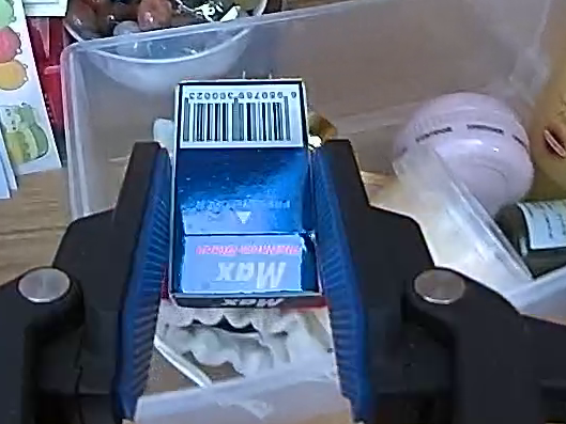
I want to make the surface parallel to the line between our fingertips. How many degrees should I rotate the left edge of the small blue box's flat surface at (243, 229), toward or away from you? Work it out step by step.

Normal (right, down, forward): x=0.02, y=-0.20, z=-0.98
Line between the fingertips: x=1.00, y=-0.01, z=0.07
Result: turn it 3 degrees toward me

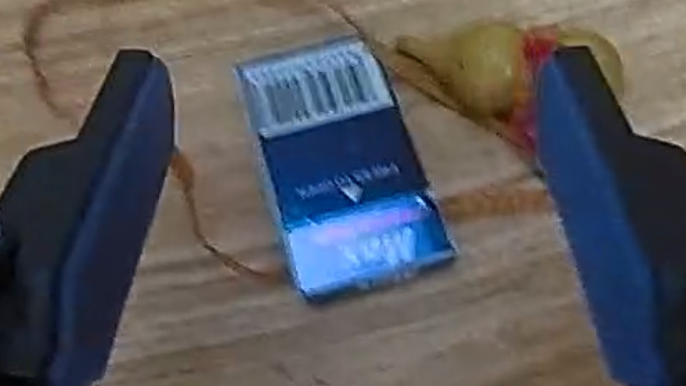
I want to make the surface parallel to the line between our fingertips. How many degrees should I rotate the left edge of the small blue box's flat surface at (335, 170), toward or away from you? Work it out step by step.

Normal (right, down, forward): x=-0.04, y=-0.37, z=-0.93
Line between the fingertips: x=1.00, y=0.00, z=0.00
Result: turn it 2 degrees toward me

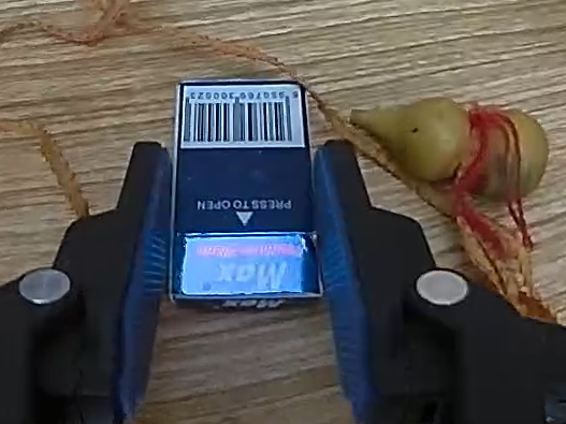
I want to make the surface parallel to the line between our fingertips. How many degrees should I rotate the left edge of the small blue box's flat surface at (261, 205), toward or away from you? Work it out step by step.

Normal (right, down, forward): x=0.06, y=-0.32, z=-0.94
Line between the fingertips: x=1.00, y=-0.01, z=0.07
Result: 0 degrees

